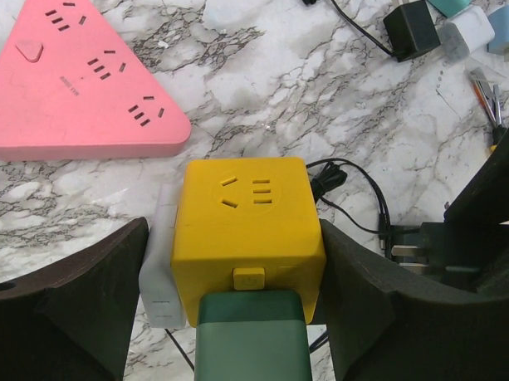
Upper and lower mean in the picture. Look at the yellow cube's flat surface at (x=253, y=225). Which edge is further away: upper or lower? upper
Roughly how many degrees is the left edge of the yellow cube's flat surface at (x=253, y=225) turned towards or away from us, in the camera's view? 0°
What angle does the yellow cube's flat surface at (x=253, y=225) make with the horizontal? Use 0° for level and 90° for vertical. 46°
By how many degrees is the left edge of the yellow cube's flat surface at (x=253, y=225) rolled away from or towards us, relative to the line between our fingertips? away by 1°
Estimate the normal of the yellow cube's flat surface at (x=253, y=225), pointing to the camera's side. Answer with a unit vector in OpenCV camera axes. [0.00, -0.73, -0.68]
